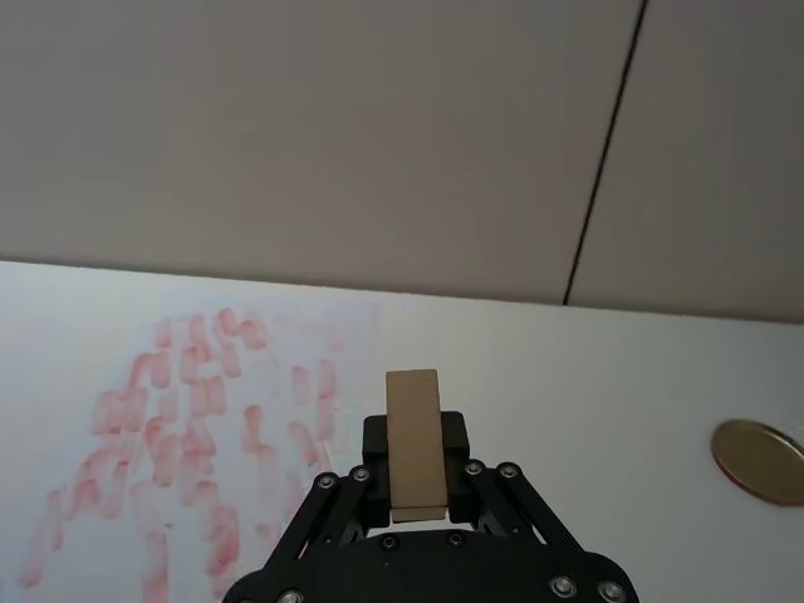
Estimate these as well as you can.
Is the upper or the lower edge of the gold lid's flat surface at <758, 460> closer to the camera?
the lower edge
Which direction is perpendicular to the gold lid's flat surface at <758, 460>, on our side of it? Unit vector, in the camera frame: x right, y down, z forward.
x=0.03, y=-0.77, z=-0.63
